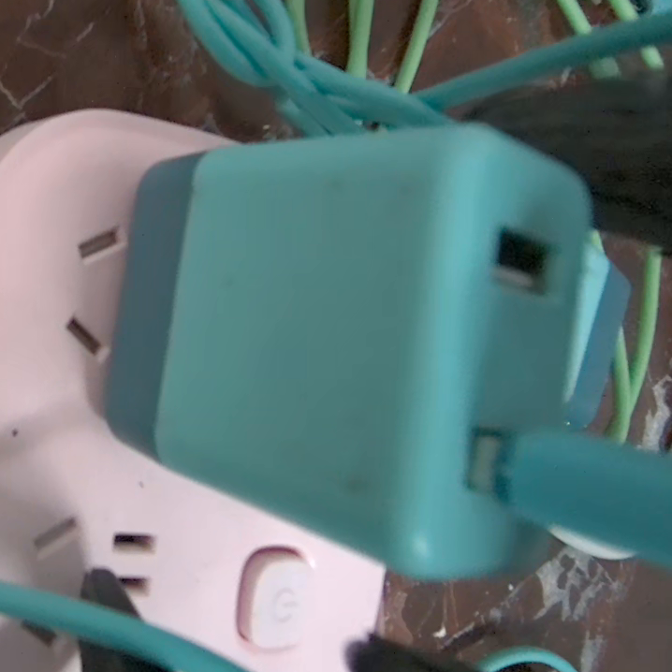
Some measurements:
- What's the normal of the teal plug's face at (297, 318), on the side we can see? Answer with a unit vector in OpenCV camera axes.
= [-0.52, -0.09, -0.85]
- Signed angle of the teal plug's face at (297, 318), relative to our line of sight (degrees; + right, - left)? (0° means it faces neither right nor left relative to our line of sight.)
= -35
